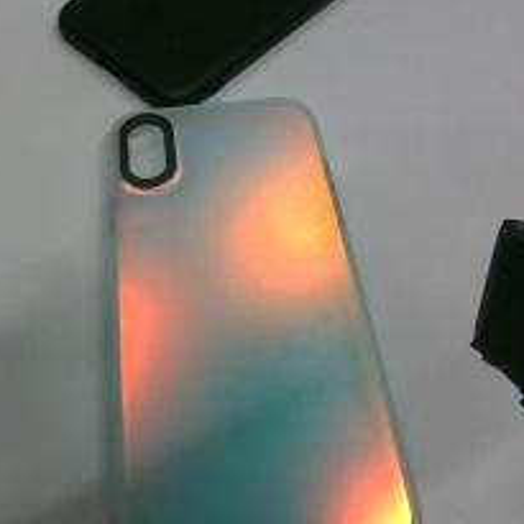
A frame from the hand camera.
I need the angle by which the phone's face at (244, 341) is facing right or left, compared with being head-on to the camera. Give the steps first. Normal (right, down, forward): x=0.13, y=-0.41, z=-0.90
Result: Right by 6°.
